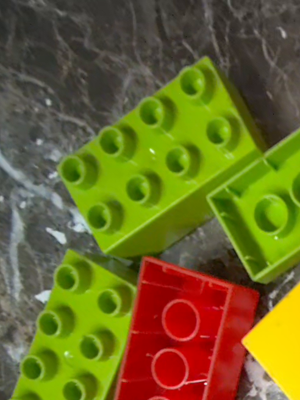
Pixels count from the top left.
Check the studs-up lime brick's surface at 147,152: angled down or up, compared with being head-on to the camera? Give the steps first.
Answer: Normal (right, down, forward): x=-0.58, y=-0.22, z=-0.78
Result: Up
